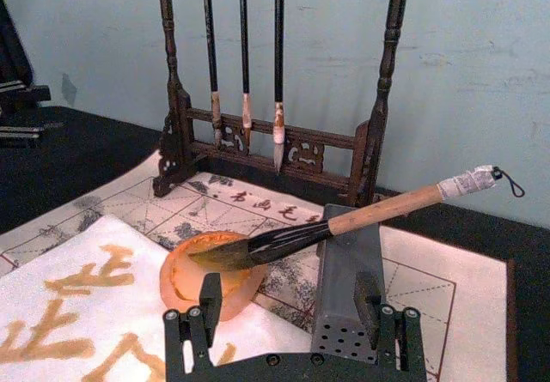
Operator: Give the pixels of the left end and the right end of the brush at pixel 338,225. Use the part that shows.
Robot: 193,270 and 500,173
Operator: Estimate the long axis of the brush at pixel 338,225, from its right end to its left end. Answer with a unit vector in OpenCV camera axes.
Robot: [-0.87, 0.33, 0.36]
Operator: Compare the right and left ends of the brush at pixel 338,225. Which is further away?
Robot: left
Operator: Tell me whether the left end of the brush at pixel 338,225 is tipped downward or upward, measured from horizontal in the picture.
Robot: down
